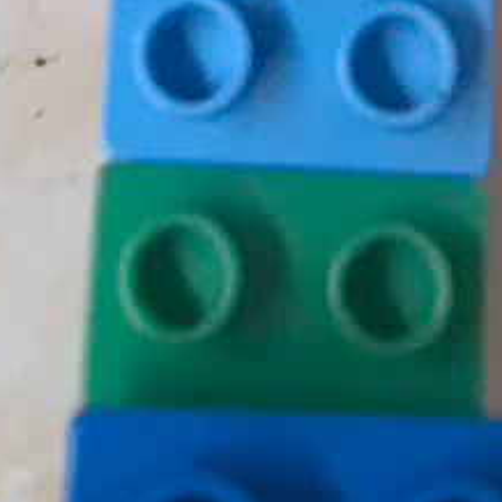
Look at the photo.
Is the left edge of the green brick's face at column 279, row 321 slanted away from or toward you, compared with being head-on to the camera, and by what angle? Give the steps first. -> Normal (right, down, forward): [-0.05, -0.10, -0.99]
Result: 2 deg away
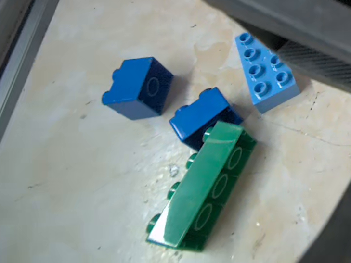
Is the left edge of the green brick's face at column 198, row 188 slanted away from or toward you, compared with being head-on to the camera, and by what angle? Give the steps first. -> Normal (right, down, forward): [-0.39, -0.34, -0.86]
Result: 21 deg away
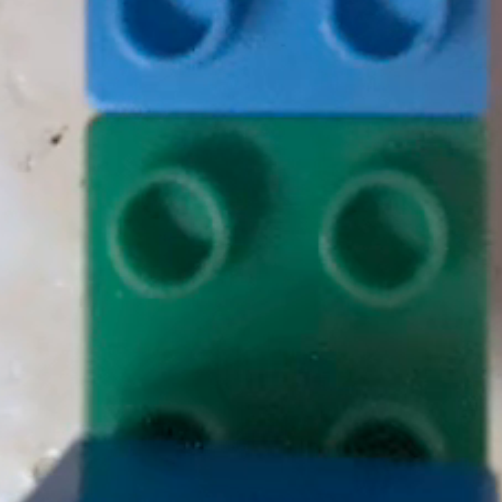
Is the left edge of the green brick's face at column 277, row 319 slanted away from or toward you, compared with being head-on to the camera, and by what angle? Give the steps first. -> Normal (right, down, forward): [-0.12, 0.12, -0.99]
Result: 6 deg away
